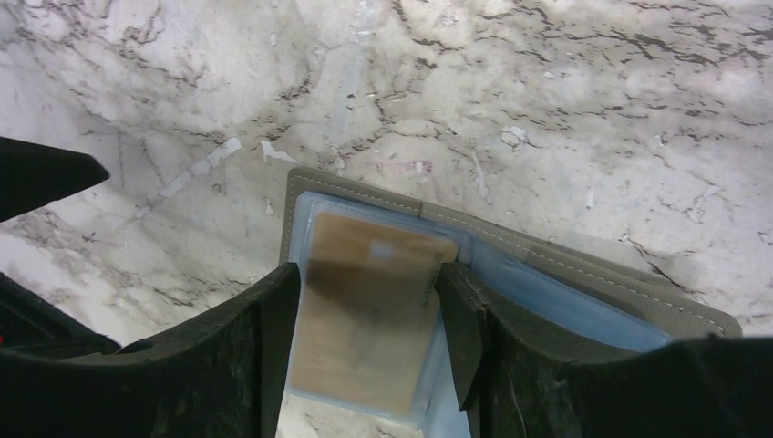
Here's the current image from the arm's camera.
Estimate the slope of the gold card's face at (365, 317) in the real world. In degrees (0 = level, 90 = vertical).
15 degrees.
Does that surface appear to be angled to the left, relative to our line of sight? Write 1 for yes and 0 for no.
1
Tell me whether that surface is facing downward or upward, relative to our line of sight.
Downward.
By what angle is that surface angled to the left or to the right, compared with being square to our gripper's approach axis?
8 degrees to the left.
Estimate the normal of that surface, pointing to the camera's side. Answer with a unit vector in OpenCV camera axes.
(-0.12, 0.30, -0.95)
